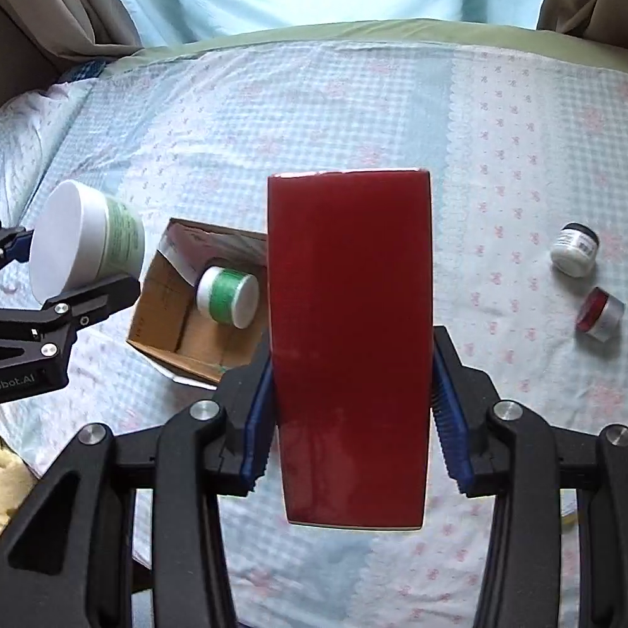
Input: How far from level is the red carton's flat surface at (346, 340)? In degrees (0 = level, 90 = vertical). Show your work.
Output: Normal (right, down, forward): x=-0.25, y=0.11, z=-0.96
Up: x=-0.30, y=-0.24, z=-0.92
Result: 21 degrees
